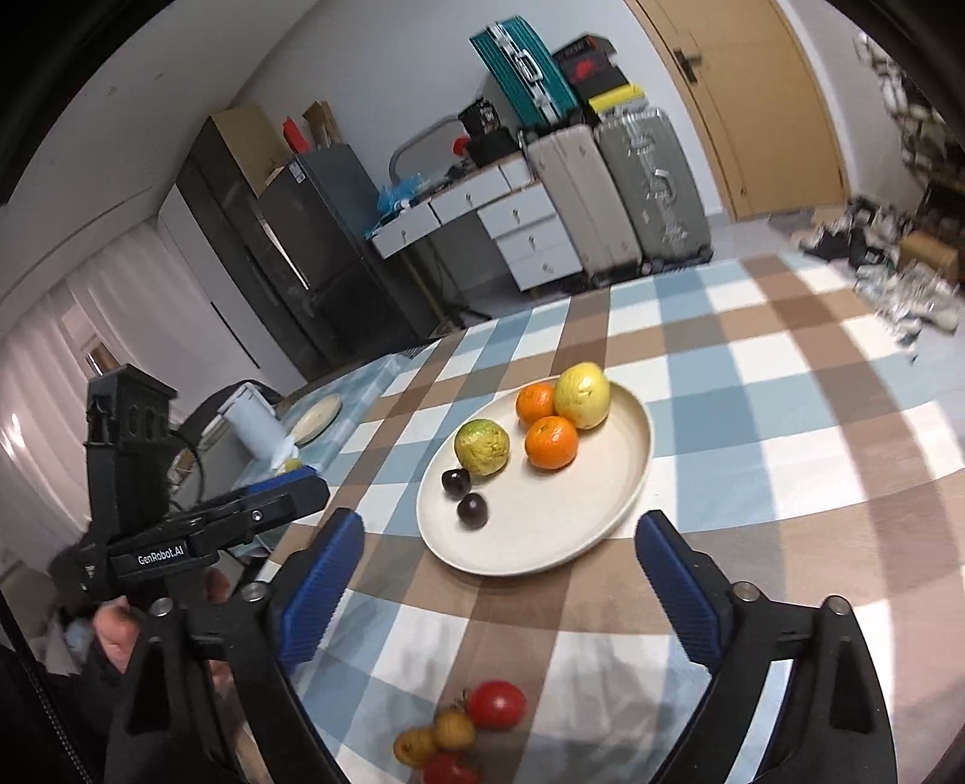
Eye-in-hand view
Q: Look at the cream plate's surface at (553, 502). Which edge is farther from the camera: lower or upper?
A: upper
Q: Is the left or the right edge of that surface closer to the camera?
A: right
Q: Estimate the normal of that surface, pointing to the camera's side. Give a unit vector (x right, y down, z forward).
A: [-0.49, -0.74, -0.46]
